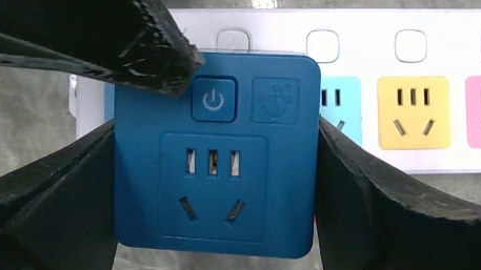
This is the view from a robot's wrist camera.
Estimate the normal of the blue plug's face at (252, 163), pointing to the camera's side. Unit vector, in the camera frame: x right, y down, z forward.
x=-0.05, y=0.20, z=-0.98
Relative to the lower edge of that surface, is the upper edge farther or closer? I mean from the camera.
closer
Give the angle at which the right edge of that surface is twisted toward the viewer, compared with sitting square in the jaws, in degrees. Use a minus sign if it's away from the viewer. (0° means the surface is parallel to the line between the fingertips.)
3
